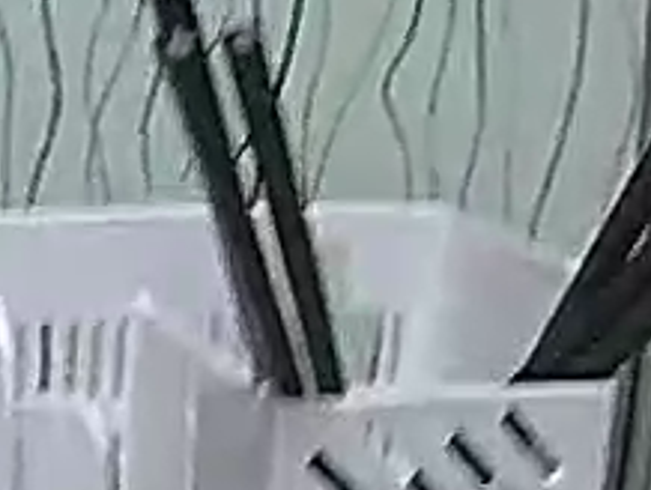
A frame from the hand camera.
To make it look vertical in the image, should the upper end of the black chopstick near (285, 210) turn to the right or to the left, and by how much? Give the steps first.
Ends: upper (237, 25); lower (330, 397)
Result: turn it 14 degrees right
